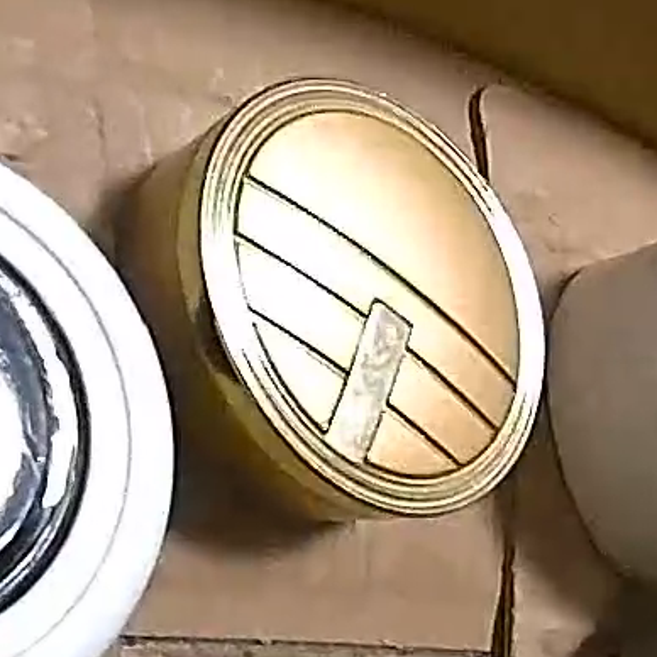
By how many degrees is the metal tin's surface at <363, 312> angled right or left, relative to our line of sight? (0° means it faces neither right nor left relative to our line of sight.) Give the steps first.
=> Normal (right, down, forward): [0.59, -0.20, -0.78]
Result: right by 39 degrees
